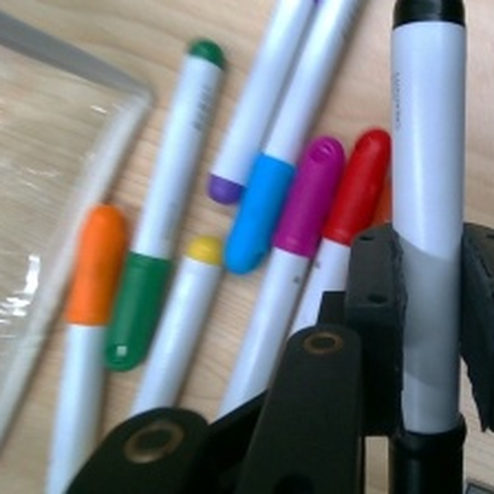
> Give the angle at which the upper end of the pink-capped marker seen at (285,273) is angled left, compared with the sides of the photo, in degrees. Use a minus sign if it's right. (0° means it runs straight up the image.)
-17
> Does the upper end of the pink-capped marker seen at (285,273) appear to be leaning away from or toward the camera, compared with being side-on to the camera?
Toward.
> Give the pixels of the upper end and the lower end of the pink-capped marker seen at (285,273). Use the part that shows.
(328,137) and (239,420)
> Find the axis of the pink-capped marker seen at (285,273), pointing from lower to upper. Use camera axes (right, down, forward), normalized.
[0.29, -0.95, -0.11]
